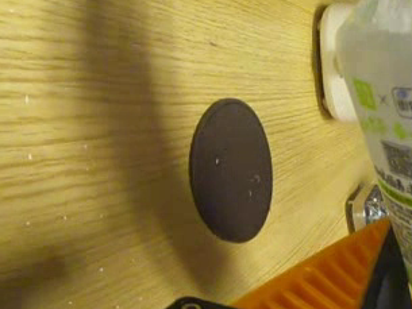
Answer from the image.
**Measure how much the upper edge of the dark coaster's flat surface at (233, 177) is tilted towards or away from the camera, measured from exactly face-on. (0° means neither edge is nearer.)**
4° towards the camera.

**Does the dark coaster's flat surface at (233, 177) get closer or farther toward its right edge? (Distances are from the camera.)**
Farther.

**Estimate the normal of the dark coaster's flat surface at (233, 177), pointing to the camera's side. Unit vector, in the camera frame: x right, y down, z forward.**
[0.81, 0.03, -0.59]

